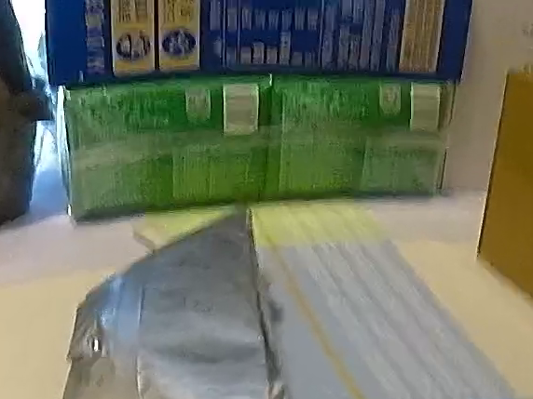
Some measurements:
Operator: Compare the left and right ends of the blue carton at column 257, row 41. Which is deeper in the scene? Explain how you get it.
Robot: Ends: left column 47, row 59; right column 467, row 54
Axis, right to left (right, down, forward): (-0.97, 0.06, -0.24)
Result: The right end.
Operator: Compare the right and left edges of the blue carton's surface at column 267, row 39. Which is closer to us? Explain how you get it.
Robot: Normal (right, down, forward): (0.25, 0.31, -0.92)
Result: The left edge.
